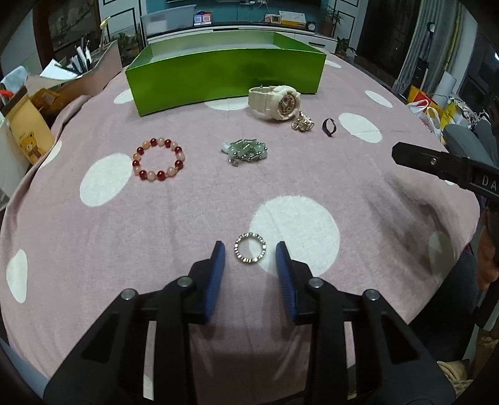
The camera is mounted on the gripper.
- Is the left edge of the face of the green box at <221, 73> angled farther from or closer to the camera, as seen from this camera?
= Closer to the camera.
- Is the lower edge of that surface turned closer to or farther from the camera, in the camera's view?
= Farther from the camera.
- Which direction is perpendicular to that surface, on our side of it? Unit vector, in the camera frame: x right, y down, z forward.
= x=0.28, y=0.84, z=-0.47
